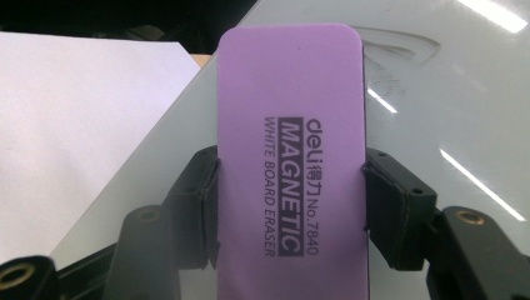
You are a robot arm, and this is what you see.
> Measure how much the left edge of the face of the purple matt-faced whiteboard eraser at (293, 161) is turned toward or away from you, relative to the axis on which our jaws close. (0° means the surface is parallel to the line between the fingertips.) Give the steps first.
Normal (right, down, forward): (-0.07, 0.00, -1.00)
Line between the fingertips: (1.00, 0.01, 0.01)
Result: 5 deg away from me
